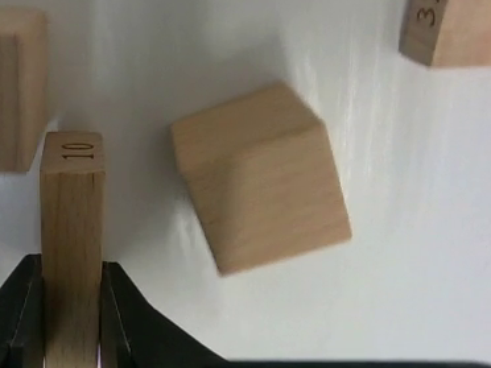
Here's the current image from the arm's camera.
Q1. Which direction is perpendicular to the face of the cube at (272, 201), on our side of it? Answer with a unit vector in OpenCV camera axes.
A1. (0.21, 0.45, -0.87)

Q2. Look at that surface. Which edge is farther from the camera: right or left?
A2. right

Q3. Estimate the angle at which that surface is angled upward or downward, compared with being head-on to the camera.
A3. 30° down

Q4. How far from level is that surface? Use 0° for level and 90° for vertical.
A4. 1°

